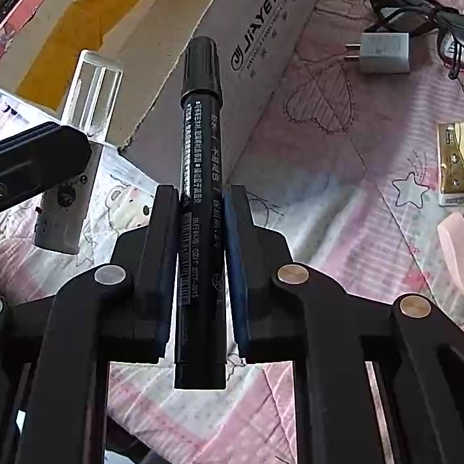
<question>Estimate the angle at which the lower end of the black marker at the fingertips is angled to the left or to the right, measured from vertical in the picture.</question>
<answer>0°</answer>
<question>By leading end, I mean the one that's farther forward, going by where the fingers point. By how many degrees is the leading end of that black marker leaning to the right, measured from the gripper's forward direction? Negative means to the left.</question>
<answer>0</answer>
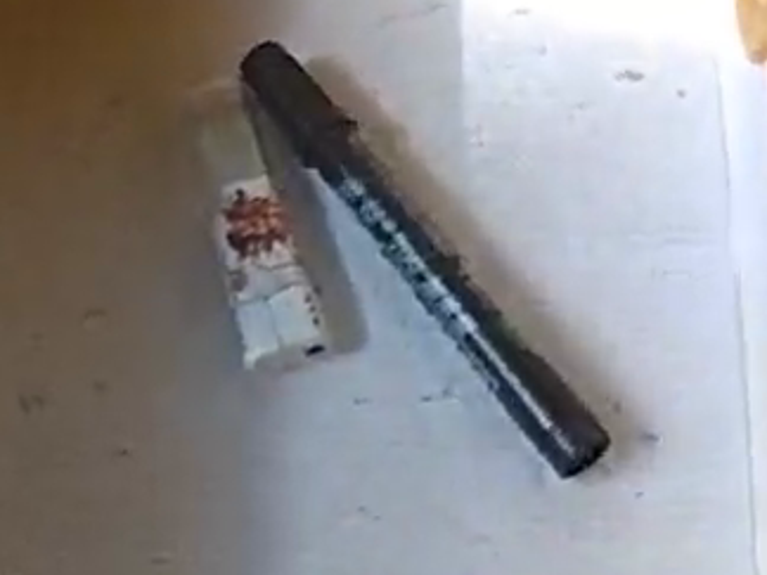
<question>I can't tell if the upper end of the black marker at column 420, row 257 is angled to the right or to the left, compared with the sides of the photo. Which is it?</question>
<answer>to the left</answer>
